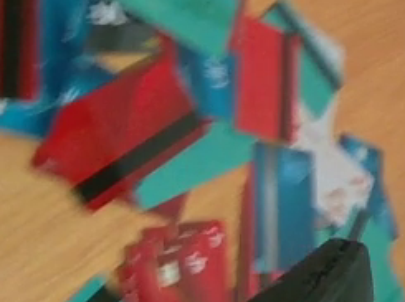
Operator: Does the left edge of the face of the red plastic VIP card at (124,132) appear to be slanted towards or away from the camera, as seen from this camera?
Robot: towards
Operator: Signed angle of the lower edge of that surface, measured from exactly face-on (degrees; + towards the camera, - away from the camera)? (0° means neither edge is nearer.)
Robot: 13
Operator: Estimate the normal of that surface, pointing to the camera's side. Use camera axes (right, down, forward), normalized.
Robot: x=0.63, y=-0.17, z=-0.76
